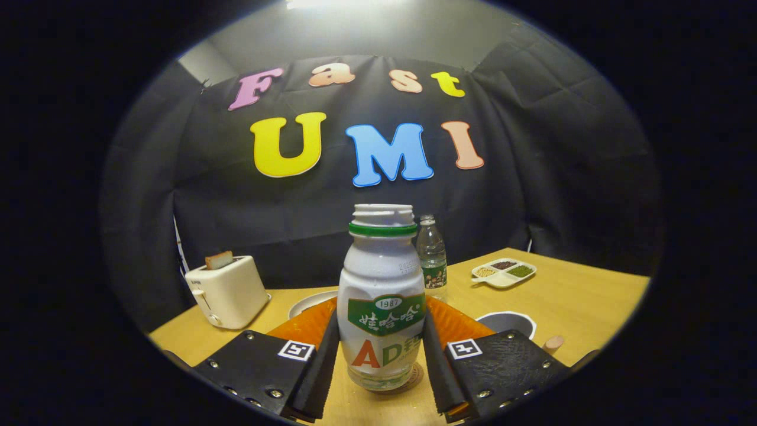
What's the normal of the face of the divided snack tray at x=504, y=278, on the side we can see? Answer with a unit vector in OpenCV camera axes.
(-0.15, -0.99, -0.02)
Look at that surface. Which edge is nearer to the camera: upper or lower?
lower
